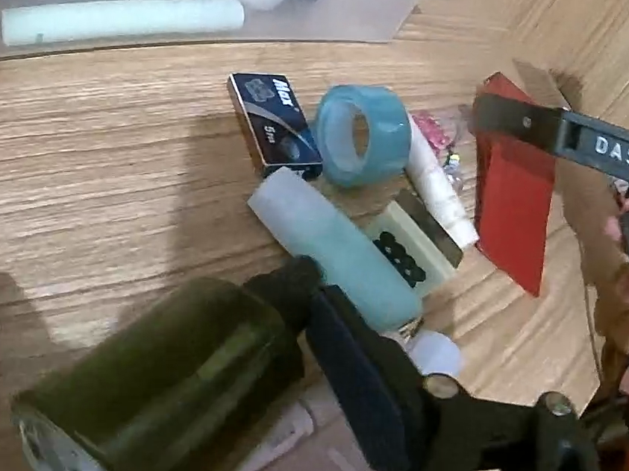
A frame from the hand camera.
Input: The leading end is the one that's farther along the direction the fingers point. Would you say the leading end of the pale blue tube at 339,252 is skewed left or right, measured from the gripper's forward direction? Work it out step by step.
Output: Ends: left 264,180; right 411,325
Axis, right to left (right, down, forward): [-0.73, -0.69, -0.03]
Fingers: [-0.36, -0.40, 0.85]
Result: left
